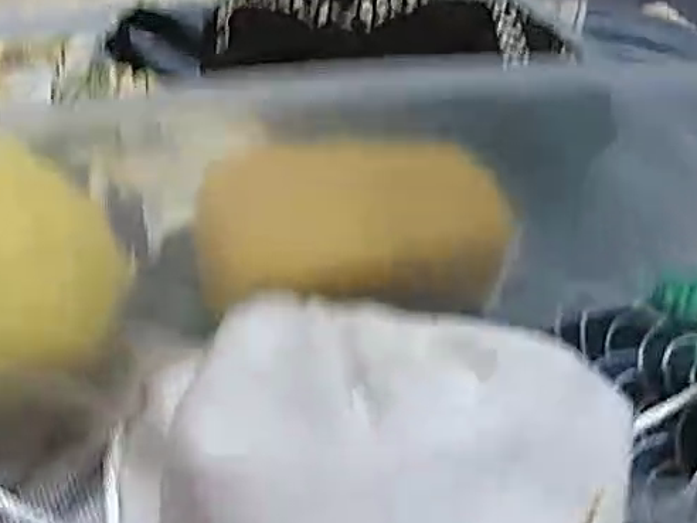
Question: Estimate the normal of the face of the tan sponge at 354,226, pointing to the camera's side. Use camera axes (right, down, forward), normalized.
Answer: x=0.41, y=0.69, z=-0.59

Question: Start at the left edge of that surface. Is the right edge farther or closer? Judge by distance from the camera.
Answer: Farther

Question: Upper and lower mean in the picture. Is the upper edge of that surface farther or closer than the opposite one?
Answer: Closer

